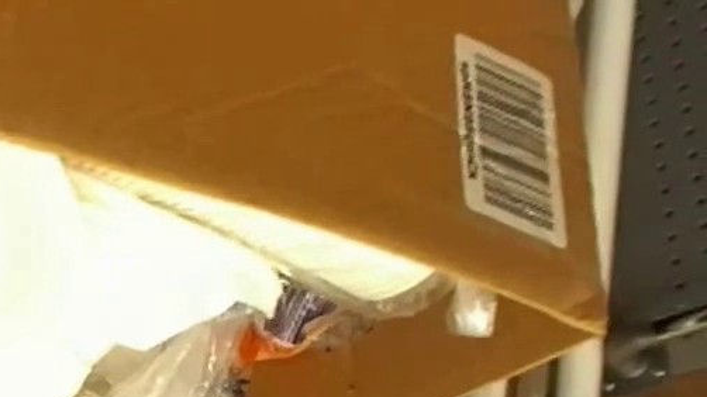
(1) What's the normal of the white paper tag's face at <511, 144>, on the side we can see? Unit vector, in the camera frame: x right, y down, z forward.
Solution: x=0.70, y=-0.44, z=-0.57
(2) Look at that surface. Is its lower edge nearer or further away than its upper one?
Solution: nearer
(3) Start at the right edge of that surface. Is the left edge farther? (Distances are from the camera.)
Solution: no
